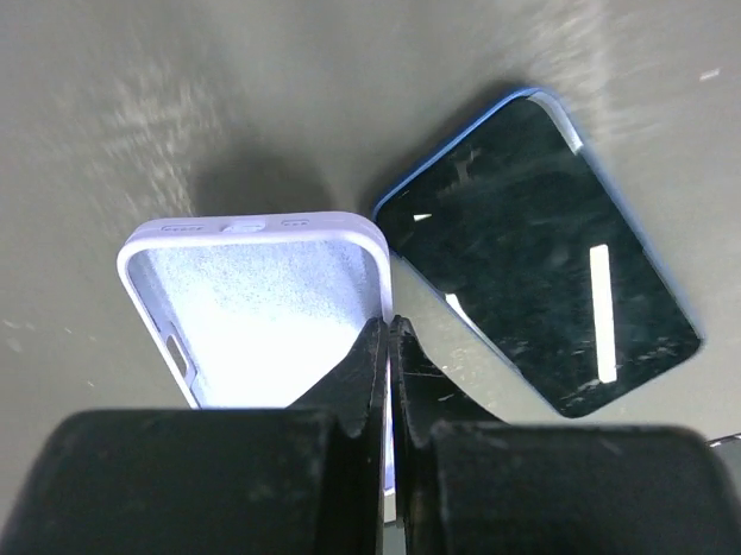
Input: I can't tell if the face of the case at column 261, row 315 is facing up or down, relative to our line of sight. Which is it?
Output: Down.
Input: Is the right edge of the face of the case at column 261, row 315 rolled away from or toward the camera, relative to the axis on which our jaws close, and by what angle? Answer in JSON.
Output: {"direction": "away", "degrees": 3}
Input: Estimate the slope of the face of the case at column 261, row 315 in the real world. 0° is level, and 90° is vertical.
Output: 6 deg.
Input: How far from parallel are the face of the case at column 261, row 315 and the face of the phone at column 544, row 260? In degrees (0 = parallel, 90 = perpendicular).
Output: 5 deg.
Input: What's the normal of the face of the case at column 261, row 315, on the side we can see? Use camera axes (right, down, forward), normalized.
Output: [0.01, 0.61, -0.79]
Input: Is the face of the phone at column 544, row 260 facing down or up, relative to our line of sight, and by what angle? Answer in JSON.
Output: {"direction": "down", "degrees": 33}
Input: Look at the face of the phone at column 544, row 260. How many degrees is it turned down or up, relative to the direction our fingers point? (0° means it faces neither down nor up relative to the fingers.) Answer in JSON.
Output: {"direction": "up", "degrees": 18}
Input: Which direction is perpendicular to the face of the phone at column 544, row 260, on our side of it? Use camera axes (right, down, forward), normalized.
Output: [0.03, 0.54, -0.84]
